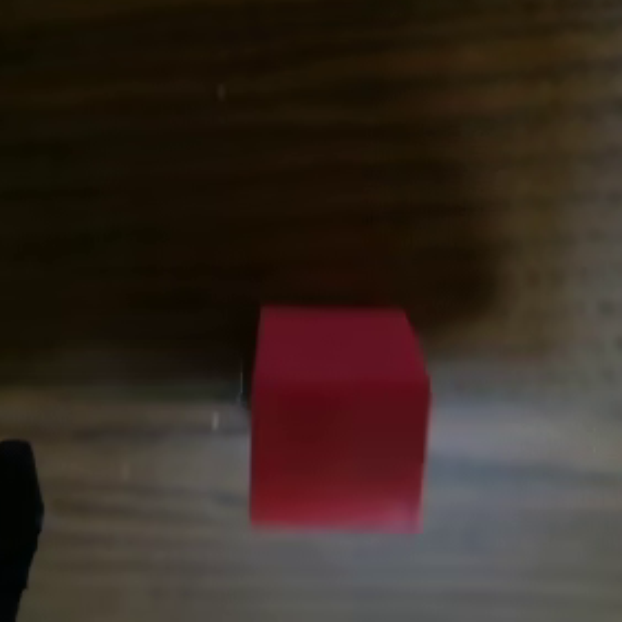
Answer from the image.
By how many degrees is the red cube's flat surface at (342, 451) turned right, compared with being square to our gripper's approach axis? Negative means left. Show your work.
Normal (right, down, forward): x=0.04, y=0.22, z=-0.97
Fingers: x=0.10, y=-0.55, z=0.83
Result: 9
